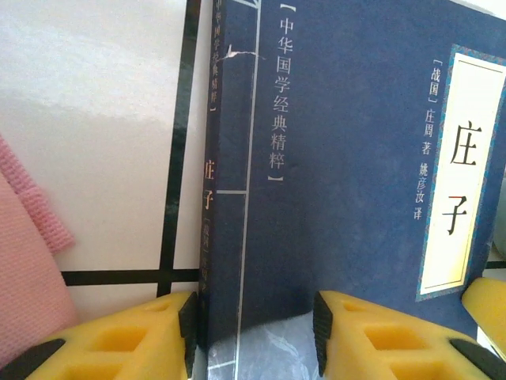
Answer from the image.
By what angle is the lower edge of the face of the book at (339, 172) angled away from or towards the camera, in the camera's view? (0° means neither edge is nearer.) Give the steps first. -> Normal (right, down, forward): x=0.43, y=0.13, z=-0.89
Result: 6° away
